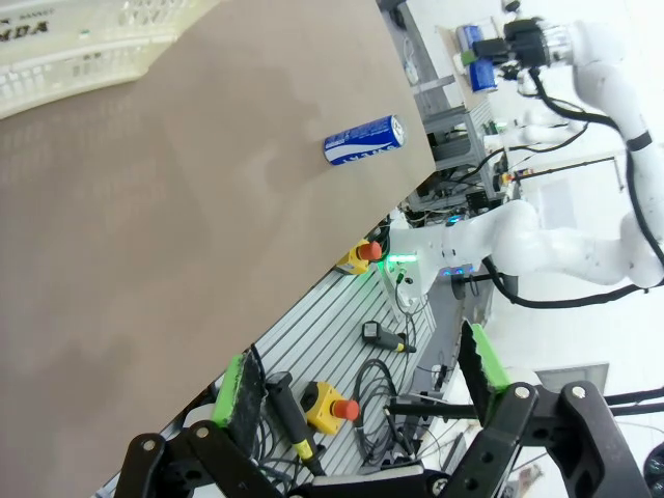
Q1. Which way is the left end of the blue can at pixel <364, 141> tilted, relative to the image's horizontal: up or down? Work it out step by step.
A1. Ends: left <324, 155>; right <403, 128>
Result: down

